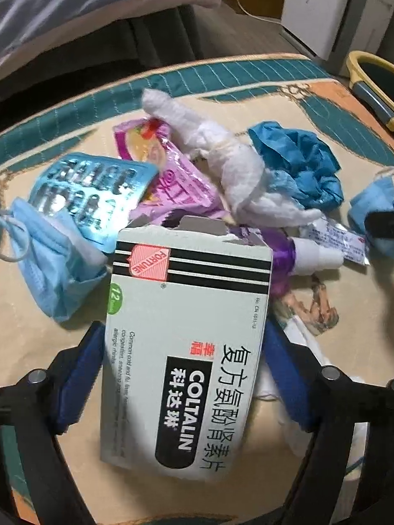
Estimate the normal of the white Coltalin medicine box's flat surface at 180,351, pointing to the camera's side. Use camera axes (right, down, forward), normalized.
[0.01, -0.09, -1.00]

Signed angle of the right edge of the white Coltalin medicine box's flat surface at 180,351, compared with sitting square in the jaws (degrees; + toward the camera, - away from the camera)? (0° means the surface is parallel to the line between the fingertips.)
3

